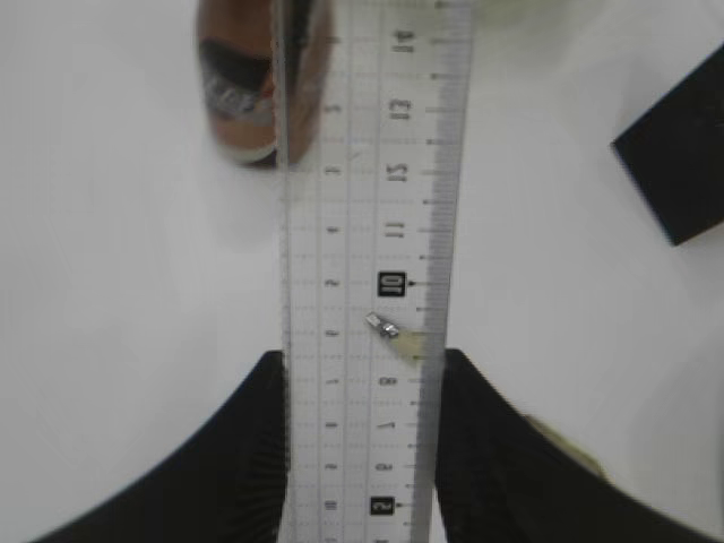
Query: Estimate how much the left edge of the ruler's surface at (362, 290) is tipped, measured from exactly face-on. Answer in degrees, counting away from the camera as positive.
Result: -2
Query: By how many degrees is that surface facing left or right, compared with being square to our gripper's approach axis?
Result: 0 degrees.
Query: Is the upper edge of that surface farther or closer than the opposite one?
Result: Closer.
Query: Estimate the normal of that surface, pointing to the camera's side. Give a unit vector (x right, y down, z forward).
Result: x=0.03, y=0.34, z=-0.94
